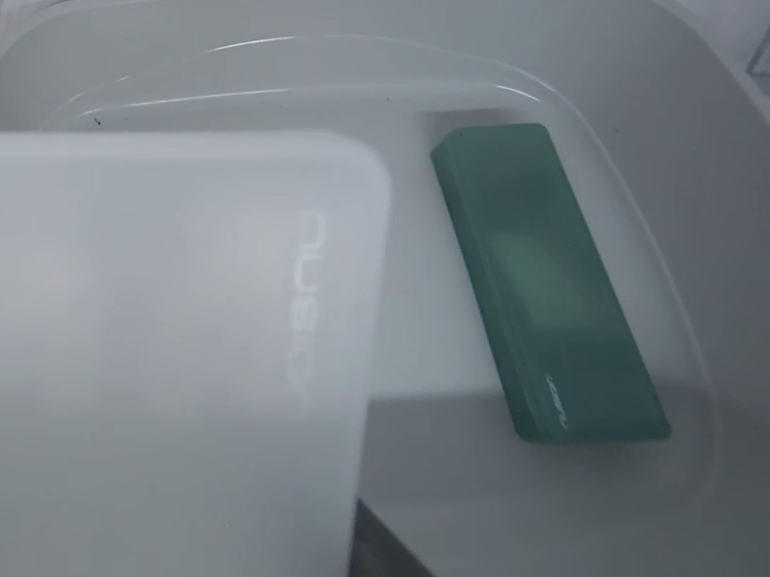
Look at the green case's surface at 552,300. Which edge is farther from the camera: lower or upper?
Upper
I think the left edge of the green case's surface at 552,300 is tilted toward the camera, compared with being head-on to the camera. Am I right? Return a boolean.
True
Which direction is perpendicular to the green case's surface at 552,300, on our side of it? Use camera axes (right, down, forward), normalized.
x=0.42, y=-0.23, z=-0.88
